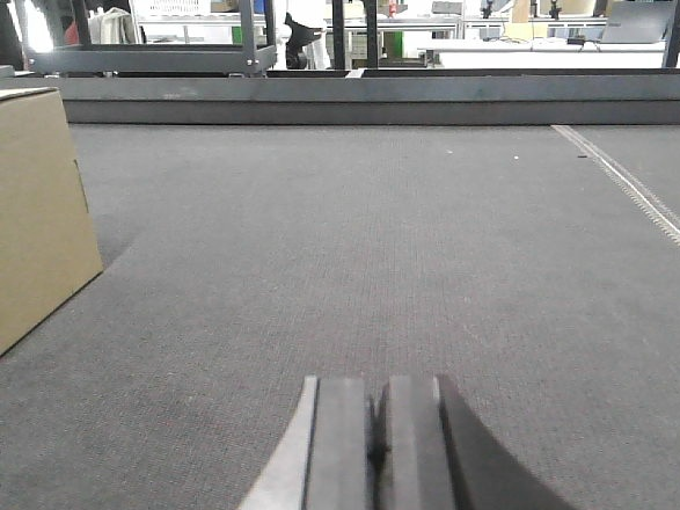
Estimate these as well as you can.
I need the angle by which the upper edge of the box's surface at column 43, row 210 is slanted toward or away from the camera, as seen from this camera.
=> 0 deg.
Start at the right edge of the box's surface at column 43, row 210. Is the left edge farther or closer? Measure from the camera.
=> Closer.
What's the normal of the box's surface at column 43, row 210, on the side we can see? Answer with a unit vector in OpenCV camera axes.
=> (0.98, 0.03, -0.22)
